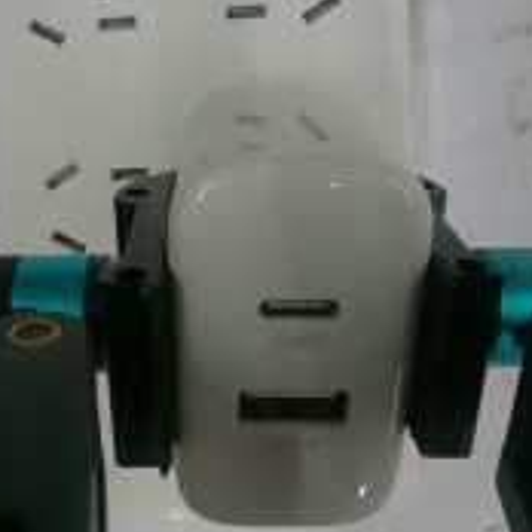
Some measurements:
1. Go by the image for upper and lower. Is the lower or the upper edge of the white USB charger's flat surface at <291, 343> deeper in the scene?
The lower edge
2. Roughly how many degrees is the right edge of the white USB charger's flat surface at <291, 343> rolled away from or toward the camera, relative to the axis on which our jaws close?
1° toward the camera
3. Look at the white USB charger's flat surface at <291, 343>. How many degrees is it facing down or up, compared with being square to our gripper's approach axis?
1° down
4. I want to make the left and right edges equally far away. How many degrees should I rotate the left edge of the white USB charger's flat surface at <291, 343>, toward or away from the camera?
Turn it 6° away from the camera
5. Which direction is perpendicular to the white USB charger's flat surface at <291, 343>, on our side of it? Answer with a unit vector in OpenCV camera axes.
x=0.05, y=0.33, z=-0.94
